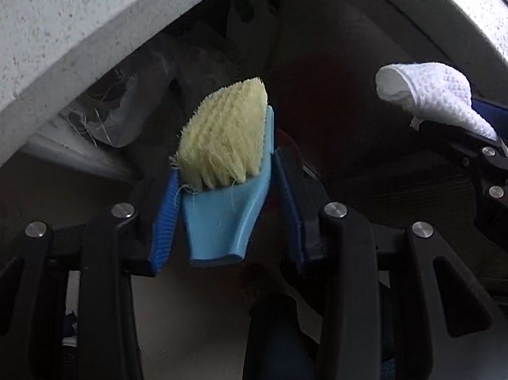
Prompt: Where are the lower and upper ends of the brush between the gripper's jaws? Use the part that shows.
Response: (212, 268) and (238, 76)

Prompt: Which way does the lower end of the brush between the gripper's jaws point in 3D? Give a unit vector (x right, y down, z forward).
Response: [-0.09, 0.97, -0.23]

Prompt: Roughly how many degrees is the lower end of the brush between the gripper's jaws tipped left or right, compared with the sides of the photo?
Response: Left by 8°

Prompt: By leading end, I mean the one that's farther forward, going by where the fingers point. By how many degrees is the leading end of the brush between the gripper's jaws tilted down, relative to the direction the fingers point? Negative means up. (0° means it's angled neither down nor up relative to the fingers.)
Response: -40

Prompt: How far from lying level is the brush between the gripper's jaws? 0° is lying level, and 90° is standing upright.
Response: 11°

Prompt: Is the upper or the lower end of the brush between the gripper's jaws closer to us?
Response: Lower

